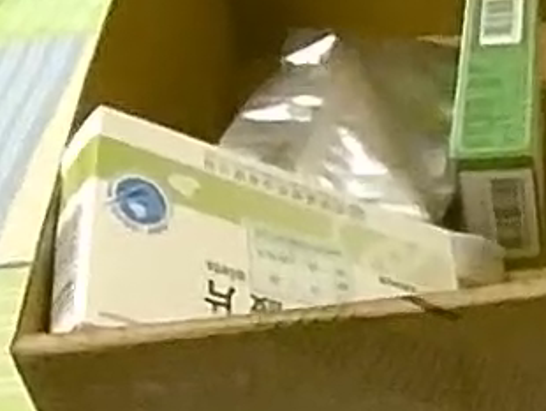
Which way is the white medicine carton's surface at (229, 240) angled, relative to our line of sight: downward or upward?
up

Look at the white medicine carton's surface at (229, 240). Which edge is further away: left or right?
right

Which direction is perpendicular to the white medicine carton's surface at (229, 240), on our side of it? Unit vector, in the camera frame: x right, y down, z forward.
x=0.47, y=-0.55, z=-0.69

